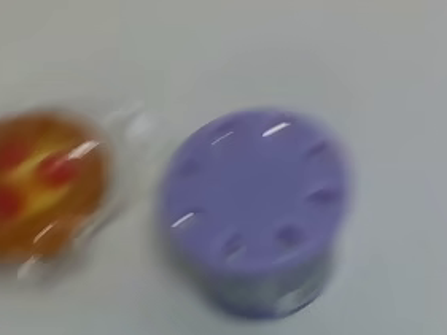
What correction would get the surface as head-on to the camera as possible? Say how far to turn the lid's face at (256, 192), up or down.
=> Turn it down by 33°
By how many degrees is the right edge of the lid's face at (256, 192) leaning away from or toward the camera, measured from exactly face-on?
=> Toward the camera by 5°
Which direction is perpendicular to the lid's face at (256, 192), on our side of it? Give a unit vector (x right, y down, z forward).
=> x=-0.10, y=-0.57, z=-0.81
